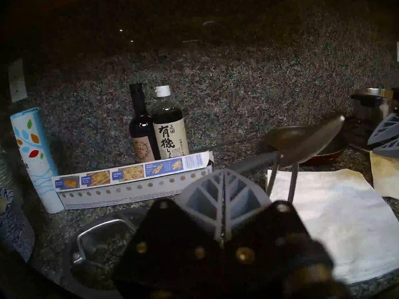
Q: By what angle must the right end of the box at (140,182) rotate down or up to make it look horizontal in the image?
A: turn it 12° down
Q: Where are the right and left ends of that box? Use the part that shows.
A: (215,164) and (54,198)
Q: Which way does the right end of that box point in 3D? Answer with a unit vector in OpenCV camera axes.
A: x=0.98, y=-0.22, z=0.02
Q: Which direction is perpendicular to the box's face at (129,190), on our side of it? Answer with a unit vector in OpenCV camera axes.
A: x=0.12, y=0.49, z=-0.86
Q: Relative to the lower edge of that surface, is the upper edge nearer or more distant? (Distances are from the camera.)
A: nearer
